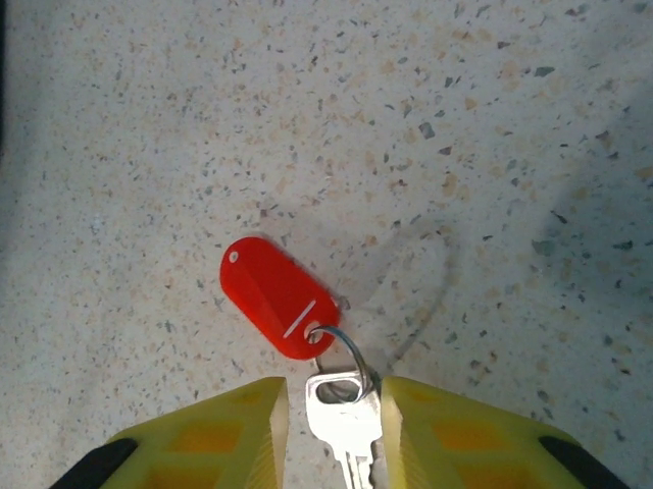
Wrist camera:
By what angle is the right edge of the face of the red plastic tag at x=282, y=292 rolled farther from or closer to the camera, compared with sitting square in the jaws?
19 deg closer.
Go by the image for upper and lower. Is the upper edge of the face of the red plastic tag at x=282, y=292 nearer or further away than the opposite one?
Further away.
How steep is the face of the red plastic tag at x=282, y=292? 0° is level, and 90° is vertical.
21 deg.
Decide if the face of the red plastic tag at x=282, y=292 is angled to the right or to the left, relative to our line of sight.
Left.
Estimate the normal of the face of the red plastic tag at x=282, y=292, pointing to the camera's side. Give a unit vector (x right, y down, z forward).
(-0.34, -0.31, -0.89)
